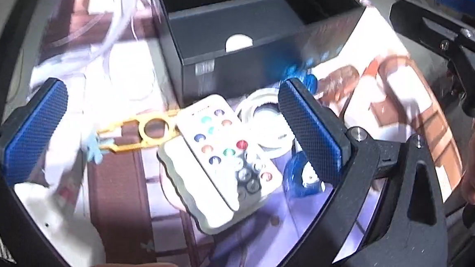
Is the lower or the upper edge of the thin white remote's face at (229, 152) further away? the upper edge
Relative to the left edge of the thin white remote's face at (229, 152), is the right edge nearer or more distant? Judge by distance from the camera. more distant
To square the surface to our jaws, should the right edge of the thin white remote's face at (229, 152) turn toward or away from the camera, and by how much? turn it 3° away from the camera
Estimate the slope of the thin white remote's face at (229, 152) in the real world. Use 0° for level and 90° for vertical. 3°
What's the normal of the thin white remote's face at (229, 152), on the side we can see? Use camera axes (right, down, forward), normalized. x=0.17, y=-0.30, z=-0.94
